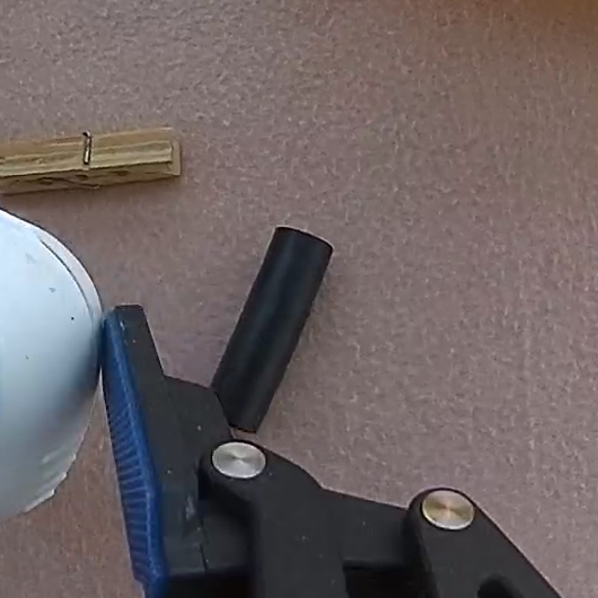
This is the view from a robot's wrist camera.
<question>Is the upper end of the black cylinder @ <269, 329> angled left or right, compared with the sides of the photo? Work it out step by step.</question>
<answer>Ends: upper <308, 232>; lower <226, 424>
Result: right</answer>
